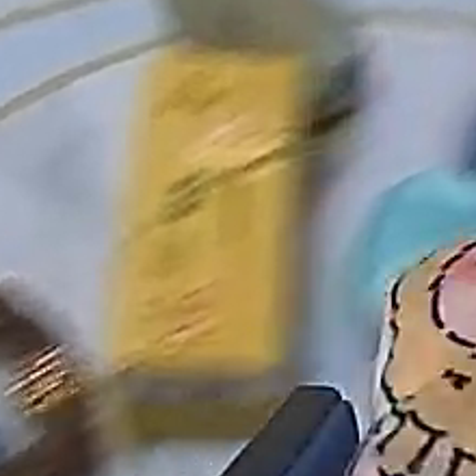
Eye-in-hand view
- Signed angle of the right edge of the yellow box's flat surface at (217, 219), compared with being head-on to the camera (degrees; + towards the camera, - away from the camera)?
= 5
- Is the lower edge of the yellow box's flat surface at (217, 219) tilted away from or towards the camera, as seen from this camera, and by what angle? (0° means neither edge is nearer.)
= Towards by 34 degrees
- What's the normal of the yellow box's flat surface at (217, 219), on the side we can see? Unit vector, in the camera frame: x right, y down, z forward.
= [-0.06, -0.55, -0.83]
